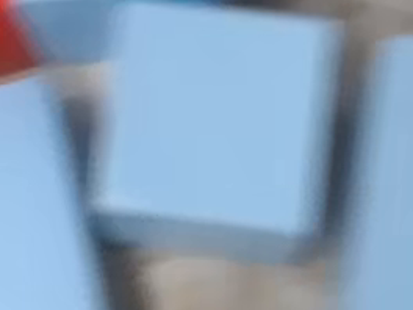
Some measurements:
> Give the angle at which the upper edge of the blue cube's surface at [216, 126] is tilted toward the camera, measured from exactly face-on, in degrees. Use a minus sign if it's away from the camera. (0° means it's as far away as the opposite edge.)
-14
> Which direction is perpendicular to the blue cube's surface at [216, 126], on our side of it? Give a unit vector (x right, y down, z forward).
(0.01, -0.22, -0.98)
